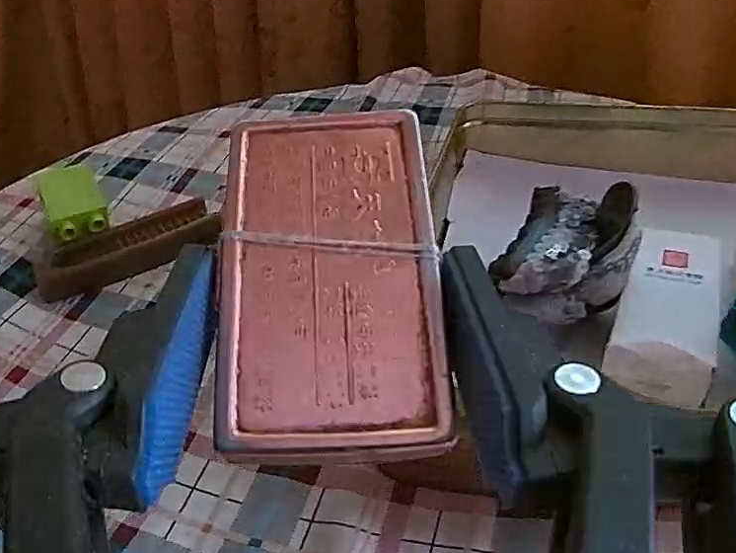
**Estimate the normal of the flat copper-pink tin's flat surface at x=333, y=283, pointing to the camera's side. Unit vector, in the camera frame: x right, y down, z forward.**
(-0.01, -0.41, -0.91)

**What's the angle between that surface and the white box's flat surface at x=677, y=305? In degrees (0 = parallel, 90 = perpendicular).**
26 deg.

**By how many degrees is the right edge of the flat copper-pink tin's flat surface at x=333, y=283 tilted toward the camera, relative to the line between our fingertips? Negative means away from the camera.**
5

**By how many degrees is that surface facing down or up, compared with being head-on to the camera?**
Up by 24 deg.

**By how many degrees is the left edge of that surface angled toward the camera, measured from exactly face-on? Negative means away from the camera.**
-4

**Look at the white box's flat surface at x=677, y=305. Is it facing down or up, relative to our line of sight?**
Up.

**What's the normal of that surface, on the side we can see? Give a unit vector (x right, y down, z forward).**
(-0.04, -0.77, -0.64)

